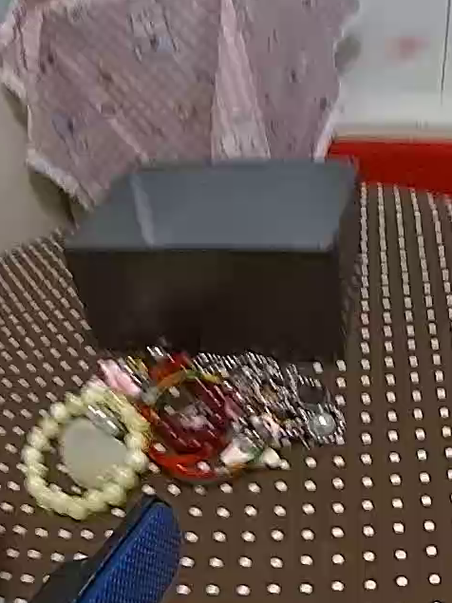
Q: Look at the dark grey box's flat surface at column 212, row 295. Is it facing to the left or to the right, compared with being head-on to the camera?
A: to the left
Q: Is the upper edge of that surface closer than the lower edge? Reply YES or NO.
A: YES
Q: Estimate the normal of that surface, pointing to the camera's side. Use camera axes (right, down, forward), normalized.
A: [-0.28, 0.60, -0.75]
